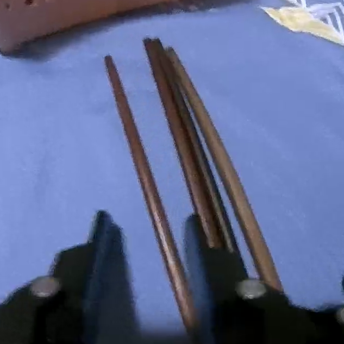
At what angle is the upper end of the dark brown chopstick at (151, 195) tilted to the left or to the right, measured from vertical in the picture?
left by 18 deg

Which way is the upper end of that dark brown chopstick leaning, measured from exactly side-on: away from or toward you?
away

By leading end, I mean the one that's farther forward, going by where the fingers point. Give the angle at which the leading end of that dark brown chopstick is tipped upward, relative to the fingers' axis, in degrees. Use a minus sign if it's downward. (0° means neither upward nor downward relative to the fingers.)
42

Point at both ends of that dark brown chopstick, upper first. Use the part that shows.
(107, 56) and (196, 333)

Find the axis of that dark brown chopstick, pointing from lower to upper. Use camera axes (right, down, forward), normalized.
x=-0.31, y=-0.85, z=0.43

